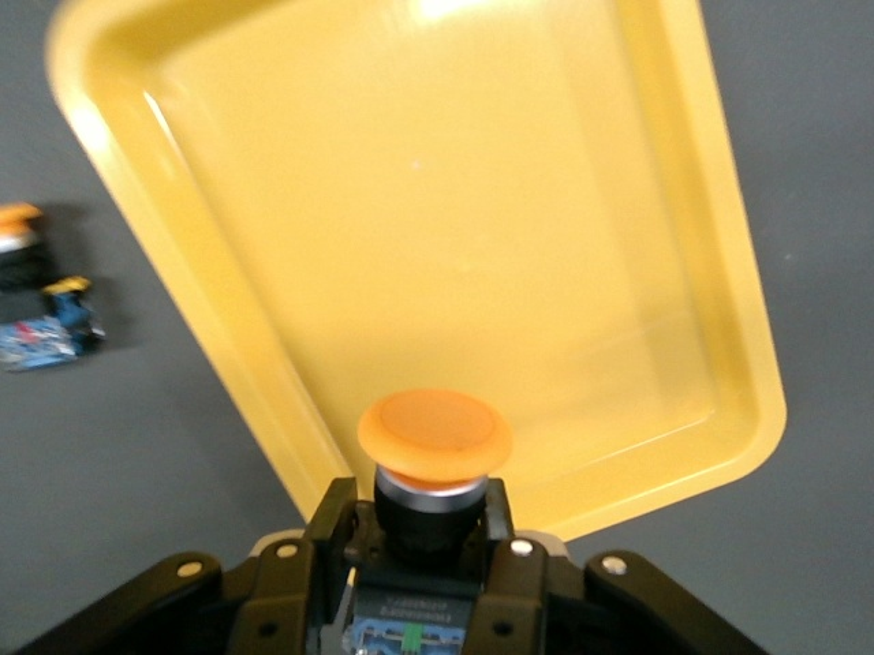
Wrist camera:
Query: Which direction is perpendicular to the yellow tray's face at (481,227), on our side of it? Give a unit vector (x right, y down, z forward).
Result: [0.03, 0.31, -0.95]
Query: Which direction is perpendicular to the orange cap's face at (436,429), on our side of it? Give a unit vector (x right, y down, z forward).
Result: [0.06, -0.91, -0.42]
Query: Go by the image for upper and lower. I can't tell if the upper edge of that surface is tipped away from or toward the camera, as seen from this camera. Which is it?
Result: away
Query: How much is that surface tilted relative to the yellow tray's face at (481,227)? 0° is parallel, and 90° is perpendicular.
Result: 83 degrees
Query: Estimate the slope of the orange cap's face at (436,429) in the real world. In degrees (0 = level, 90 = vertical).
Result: 84 degrees
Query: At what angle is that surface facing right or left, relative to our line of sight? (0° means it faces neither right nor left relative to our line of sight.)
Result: 6 degrees right
